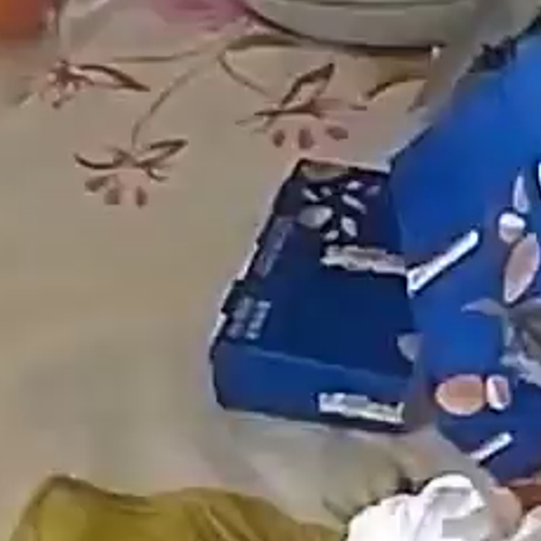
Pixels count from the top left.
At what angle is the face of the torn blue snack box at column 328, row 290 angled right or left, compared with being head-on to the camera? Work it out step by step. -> Normal (right, down, forward): [-0.02, -0.76, -0.65]
Result: 0°.
